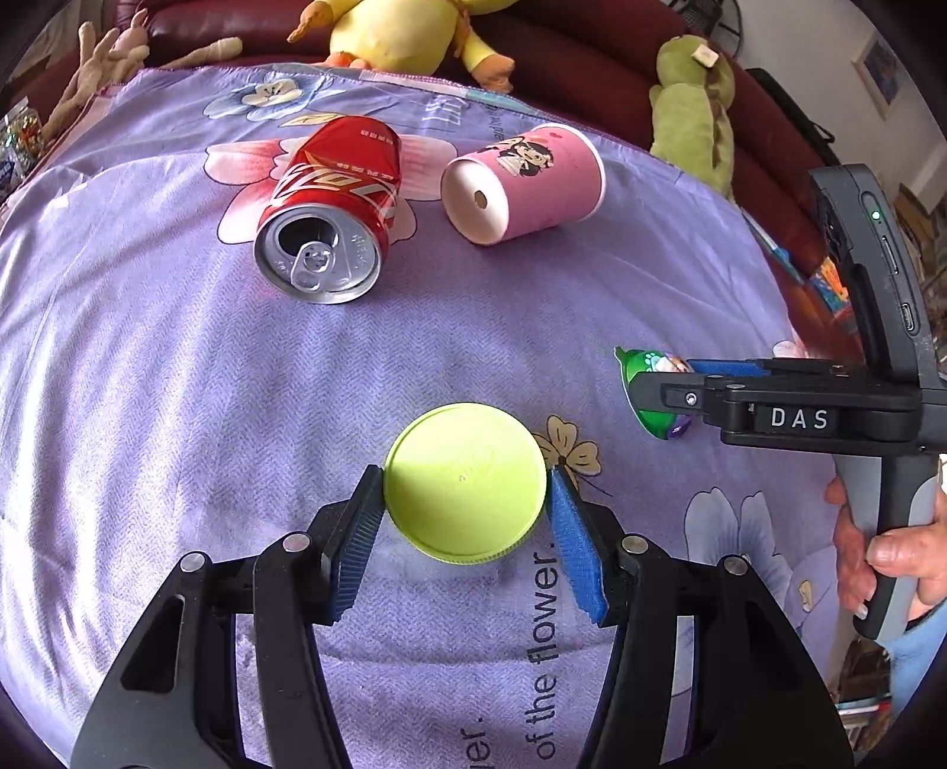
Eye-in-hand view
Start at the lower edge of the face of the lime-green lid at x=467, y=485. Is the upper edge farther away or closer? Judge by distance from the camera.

farther away

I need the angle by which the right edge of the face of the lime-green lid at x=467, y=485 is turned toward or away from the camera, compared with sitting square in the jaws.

toward by 5°

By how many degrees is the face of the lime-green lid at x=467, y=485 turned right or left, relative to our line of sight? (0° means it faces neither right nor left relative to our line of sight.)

left by 4°

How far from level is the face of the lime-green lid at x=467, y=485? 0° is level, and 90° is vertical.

22°

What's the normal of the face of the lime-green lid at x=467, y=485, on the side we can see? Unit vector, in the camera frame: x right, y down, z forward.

(-0.05, -0.49, -0.87)

